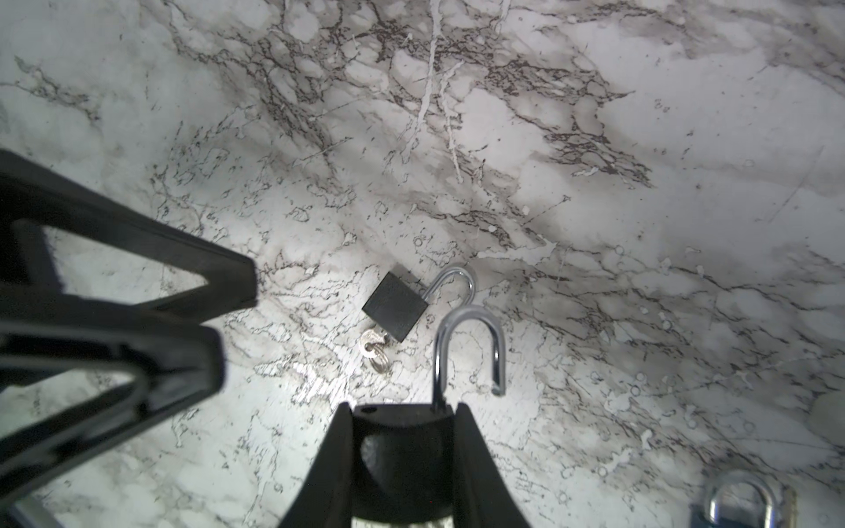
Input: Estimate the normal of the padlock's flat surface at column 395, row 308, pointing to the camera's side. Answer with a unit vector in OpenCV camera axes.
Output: (0.00, -0.06, -1.00)
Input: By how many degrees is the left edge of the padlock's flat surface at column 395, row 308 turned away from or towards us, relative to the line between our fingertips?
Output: Away by 3 degrees.
